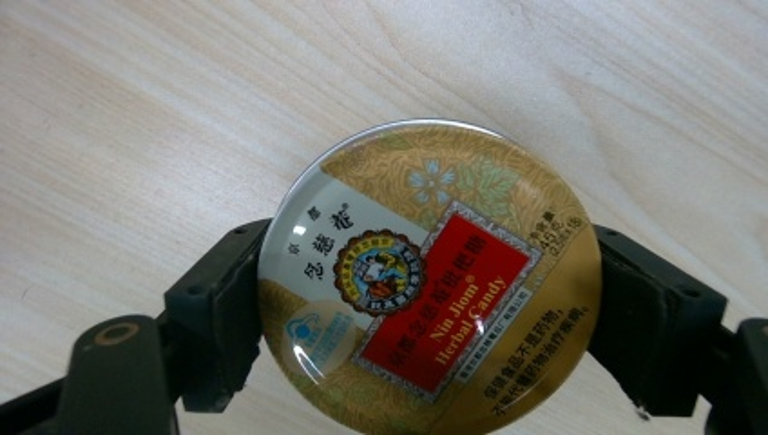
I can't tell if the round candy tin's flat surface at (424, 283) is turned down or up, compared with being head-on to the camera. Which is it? down
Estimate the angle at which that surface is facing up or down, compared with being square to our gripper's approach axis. 6 degrees up
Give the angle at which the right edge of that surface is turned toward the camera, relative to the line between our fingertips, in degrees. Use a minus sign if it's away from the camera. 0
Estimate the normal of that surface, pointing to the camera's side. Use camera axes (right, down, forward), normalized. x=0.01, y=0.21, z=-0.98
